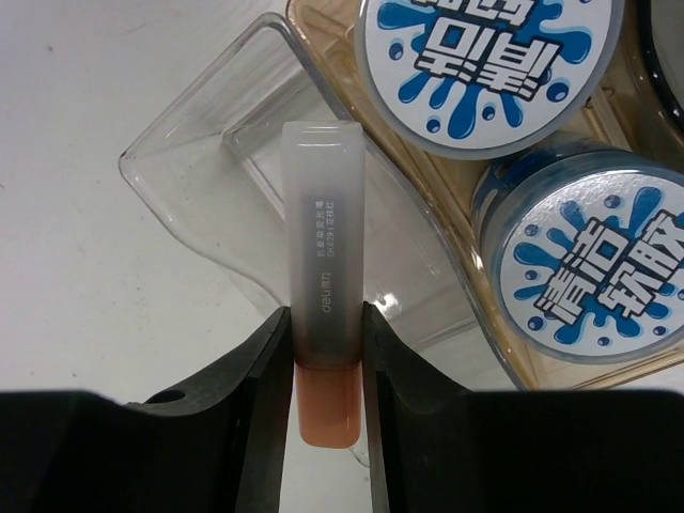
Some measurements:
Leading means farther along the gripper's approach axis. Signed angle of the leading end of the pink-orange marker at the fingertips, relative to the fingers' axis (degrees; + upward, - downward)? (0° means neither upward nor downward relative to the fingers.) 62
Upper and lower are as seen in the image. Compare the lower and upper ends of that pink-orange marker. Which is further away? the lower end
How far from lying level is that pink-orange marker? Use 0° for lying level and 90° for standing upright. 1 deg
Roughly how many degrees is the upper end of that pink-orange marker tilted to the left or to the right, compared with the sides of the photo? to the left by 1 deg
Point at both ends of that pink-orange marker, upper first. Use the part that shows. <323, 122> and <327, 447>
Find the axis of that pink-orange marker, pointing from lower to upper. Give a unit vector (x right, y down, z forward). x=0.00, y=-0.93, z=-0.37
